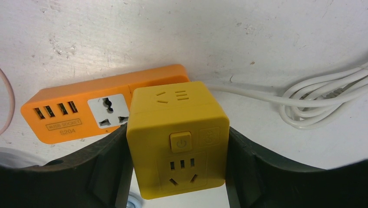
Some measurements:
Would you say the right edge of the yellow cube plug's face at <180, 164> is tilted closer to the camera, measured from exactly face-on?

no

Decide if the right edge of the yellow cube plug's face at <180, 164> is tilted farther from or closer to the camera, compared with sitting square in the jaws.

farther

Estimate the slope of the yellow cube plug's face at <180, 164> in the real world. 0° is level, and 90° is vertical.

4 degrees

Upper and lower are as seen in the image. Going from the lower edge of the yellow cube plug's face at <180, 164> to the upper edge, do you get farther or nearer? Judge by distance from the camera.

nearer

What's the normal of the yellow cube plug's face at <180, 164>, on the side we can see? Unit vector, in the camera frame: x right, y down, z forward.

(0.16, 0.42, -0.89)

